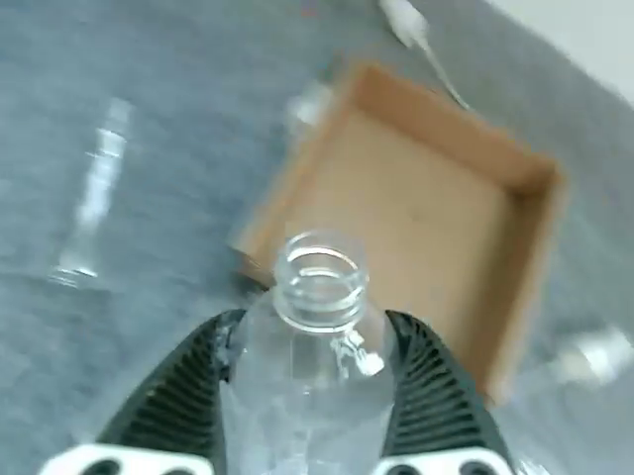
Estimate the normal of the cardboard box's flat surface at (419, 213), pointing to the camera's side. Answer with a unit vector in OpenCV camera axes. x=0.09, y=-0.29, z=-0.95
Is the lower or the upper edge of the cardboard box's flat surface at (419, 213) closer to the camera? Lower
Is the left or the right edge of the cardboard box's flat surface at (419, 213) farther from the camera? Right
